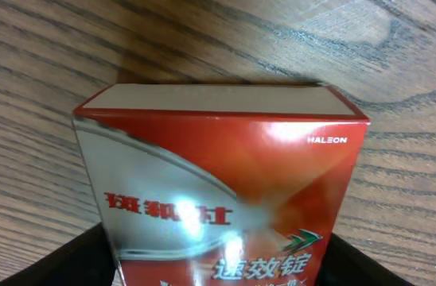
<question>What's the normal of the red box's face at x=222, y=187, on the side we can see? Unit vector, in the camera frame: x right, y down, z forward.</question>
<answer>[-0.02, 0.43, -0.90]</answer>
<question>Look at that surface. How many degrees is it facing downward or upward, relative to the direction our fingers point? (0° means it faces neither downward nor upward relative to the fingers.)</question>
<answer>0°</answer>
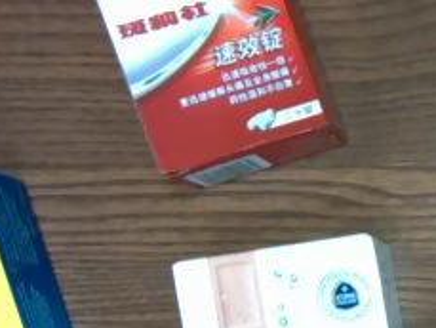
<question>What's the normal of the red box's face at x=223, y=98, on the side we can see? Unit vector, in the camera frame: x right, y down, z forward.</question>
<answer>[-0.45, -0.20, -0.87]</answer>
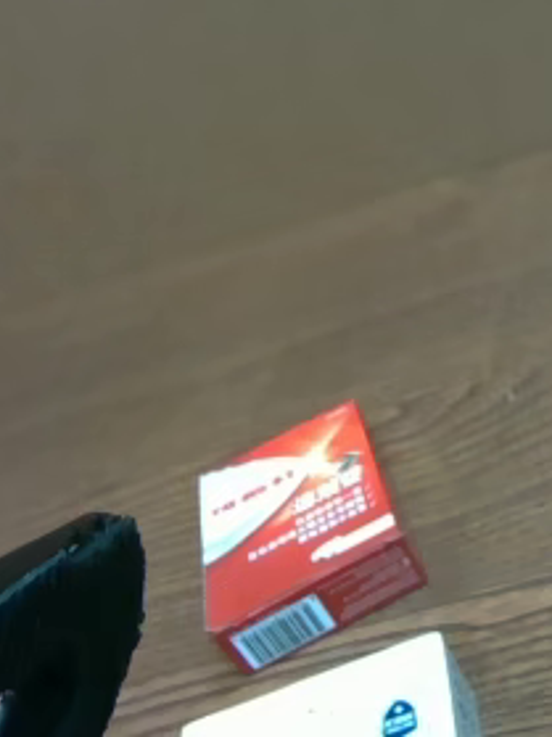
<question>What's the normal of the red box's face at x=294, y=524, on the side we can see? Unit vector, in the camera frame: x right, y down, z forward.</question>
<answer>[-0.45, -0.74, -0.50]</answer>
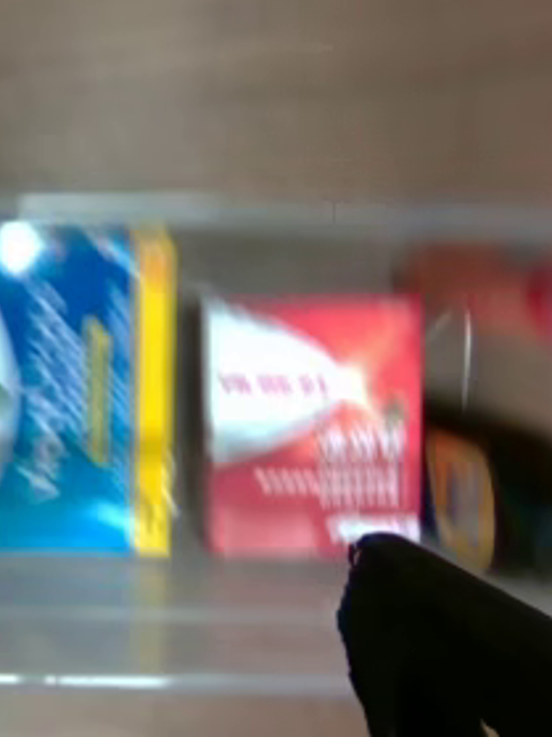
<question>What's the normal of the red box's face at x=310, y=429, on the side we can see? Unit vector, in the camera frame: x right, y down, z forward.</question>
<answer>[0.29, 0.20, -0.93]</answer>
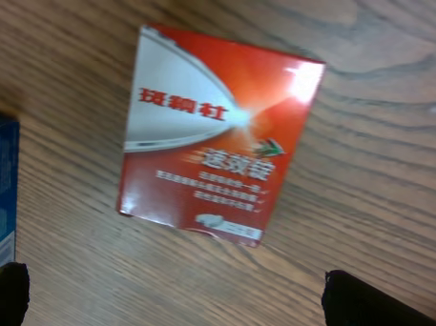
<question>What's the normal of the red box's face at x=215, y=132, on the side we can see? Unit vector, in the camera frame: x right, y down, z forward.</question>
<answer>[-0.05, 0.35, -0.94]</answer>
